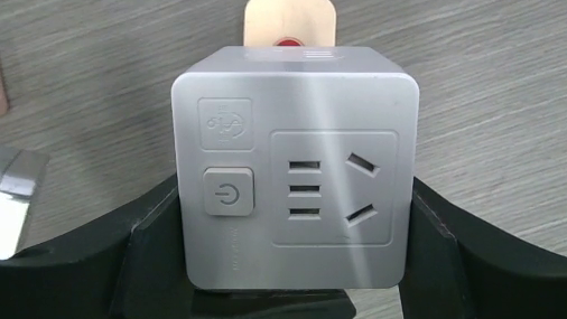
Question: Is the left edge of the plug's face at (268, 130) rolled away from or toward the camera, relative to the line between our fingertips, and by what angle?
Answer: toward by 1°

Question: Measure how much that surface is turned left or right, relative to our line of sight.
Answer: left by 4°

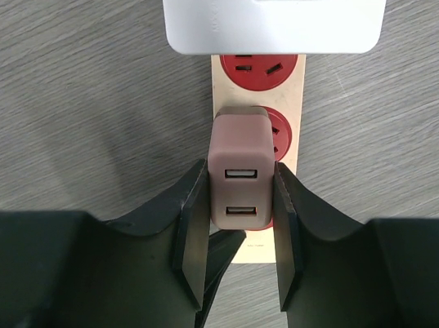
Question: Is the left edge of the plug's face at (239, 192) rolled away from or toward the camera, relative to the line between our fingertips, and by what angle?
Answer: away by 2°

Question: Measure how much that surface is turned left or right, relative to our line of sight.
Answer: left by 4°

